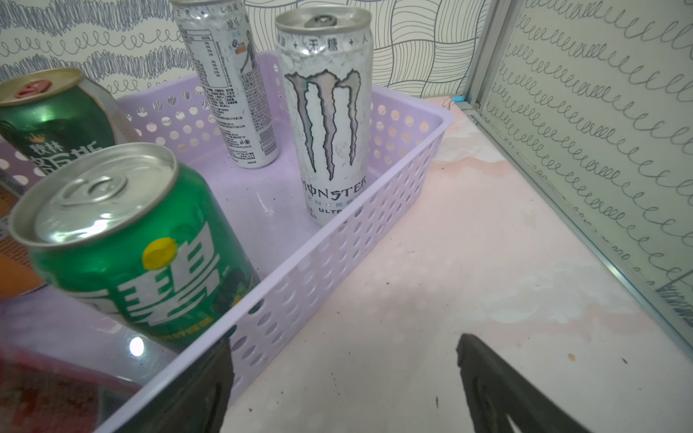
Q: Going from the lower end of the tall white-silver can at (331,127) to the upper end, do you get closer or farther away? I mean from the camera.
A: Closer
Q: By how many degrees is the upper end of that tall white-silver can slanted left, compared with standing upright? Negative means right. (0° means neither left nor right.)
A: 1
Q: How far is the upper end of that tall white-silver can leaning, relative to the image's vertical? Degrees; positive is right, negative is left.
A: -4
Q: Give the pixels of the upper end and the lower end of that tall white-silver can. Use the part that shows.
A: (323,5) and (338,223)
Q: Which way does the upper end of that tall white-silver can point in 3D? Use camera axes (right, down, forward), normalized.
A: (-0.02, -0.67, -0.74)
